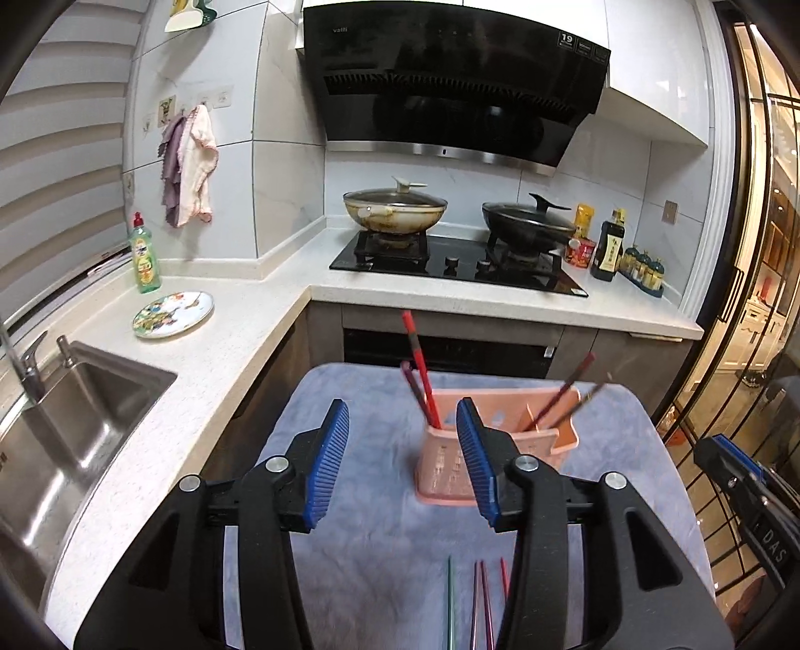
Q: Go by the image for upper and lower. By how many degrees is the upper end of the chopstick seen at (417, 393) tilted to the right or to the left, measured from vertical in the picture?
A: left by 25°
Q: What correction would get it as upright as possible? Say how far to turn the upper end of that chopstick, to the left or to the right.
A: turn it right by 23°
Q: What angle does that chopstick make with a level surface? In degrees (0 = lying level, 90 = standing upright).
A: 67°
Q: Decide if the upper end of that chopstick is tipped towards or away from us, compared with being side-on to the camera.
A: towards
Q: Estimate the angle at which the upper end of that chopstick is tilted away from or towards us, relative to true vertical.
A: towards by 3°
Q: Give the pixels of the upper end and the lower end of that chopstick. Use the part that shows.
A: (402, 361) and (432, 426)
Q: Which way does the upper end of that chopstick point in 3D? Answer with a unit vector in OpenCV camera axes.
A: x=-0.35, y=-0.81, z=-0.47
